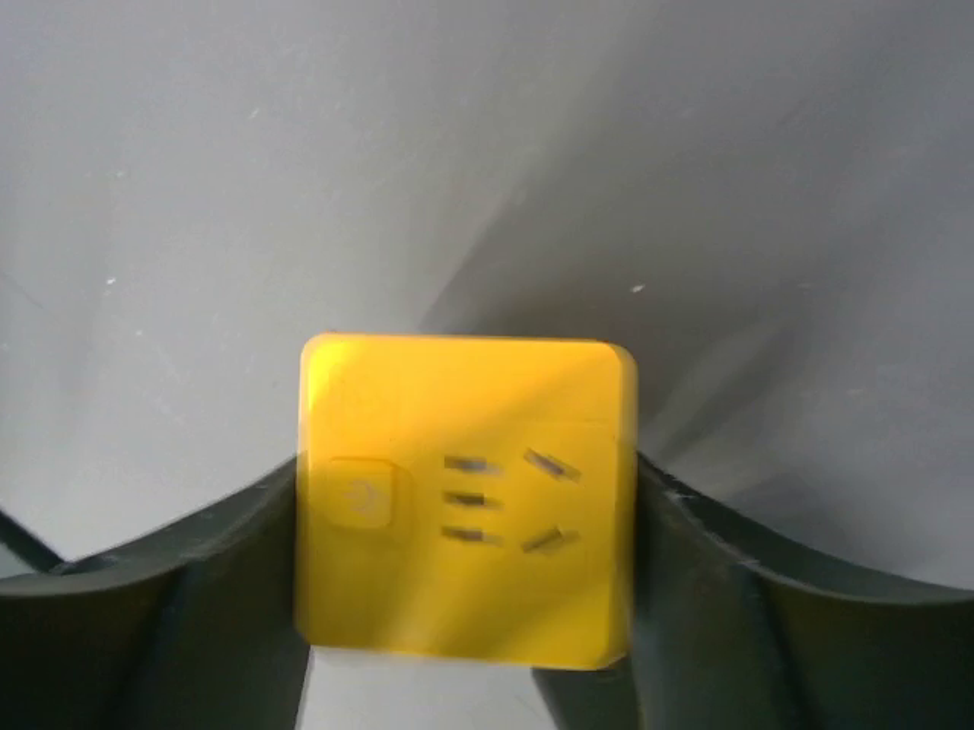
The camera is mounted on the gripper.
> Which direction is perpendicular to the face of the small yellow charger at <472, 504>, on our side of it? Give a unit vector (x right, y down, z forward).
(-0.09, -0.03, -1.00)
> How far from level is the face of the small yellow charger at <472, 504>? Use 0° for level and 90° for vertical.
34°
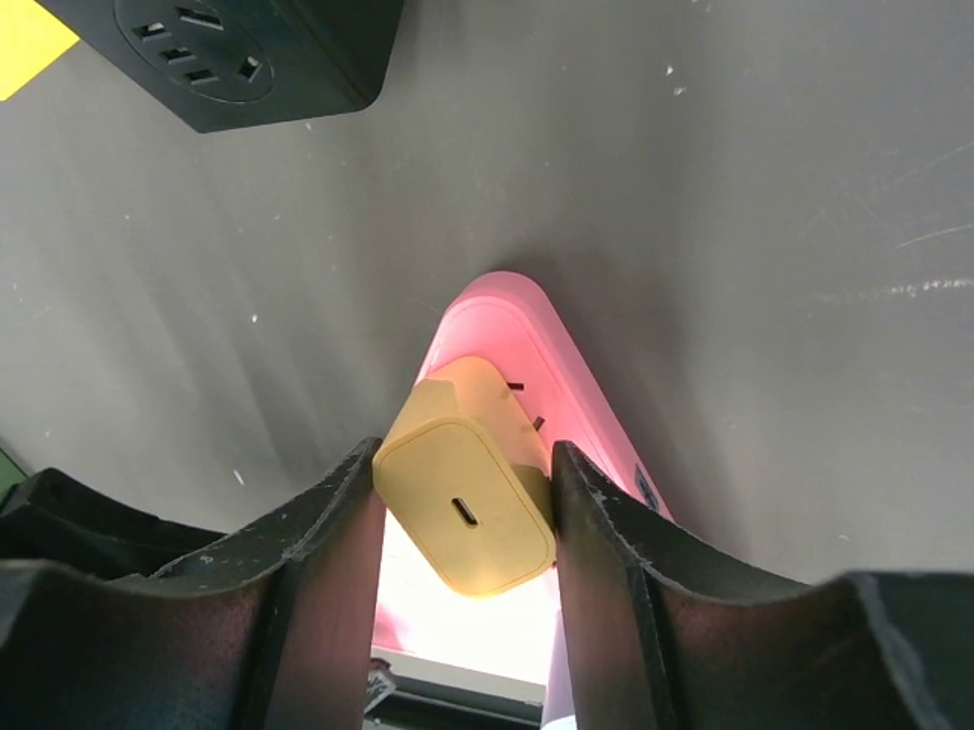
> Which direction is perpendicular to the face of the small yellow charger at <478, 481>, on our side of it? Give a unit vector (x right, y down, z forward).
(-0.05, 0.34, -0.94)
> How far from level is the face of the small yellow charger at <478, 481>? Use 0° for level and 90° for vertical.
21°
